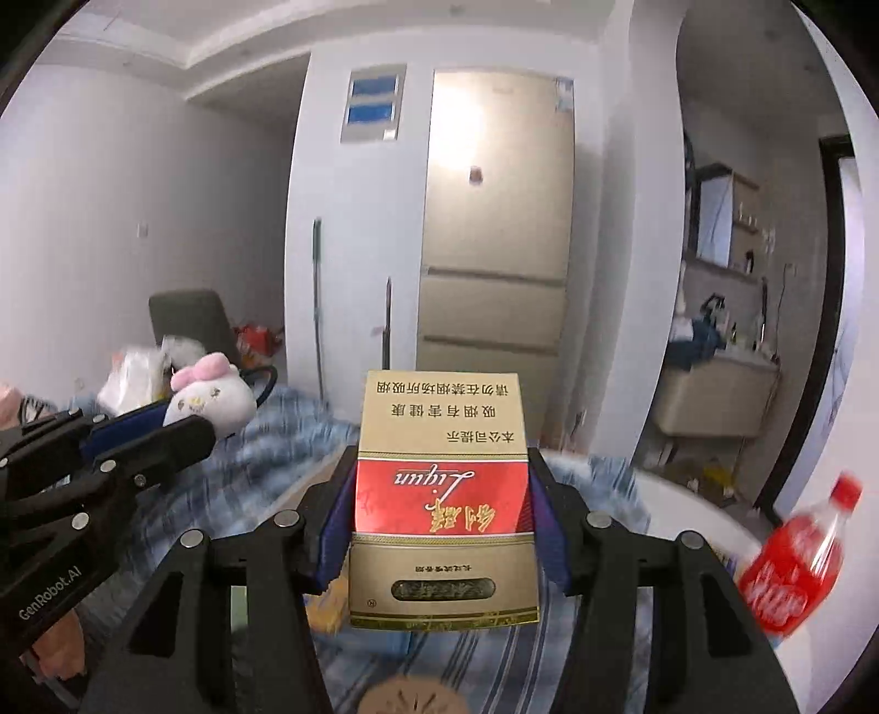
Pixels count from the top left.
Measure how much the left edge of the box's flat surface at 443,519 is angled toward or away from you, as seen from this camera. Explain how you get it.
Normal (right, down, forward): x=0.05, y=-0.47, z=-0.88
Result: 3° toward
